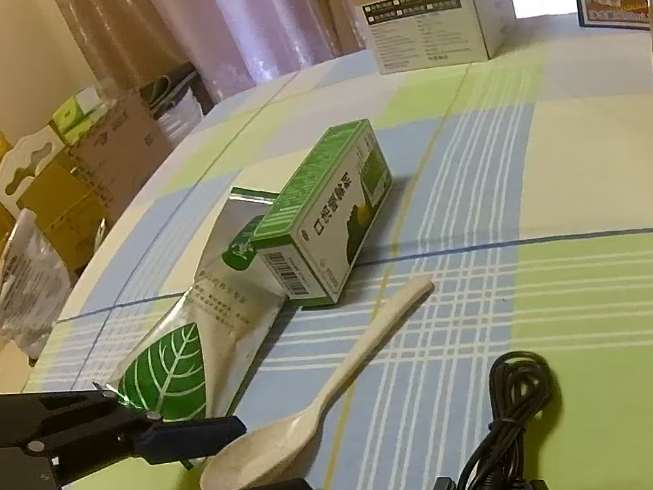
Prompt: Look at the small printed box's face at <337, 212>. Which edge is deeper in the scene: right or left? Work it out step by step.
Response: Normal (right, down, forward): x=0.80, y=-0.10, z=-0.59
Result: Right

